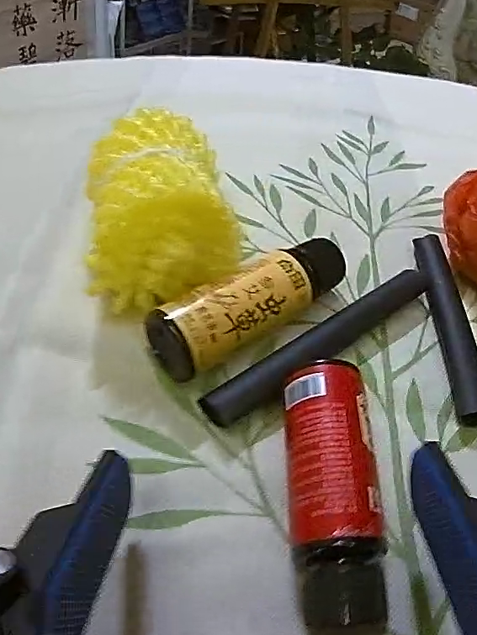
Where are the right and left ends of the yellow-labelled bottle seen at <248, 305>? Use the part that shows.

<341, 251> and <156, 360>

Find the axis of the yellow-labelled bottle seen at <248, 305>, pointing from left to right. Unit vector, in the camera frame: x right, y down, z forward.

x=0.74, y=-0.44, z=0.50

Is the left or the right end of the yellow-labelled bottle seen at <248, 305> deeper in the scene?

Right.

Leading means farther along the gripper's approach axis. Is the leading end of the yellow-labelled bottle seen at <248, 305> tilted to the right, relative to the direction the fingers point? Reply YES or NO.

YES

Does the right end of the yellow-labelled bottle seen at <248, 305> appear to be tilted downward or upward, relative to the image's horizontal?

Up.

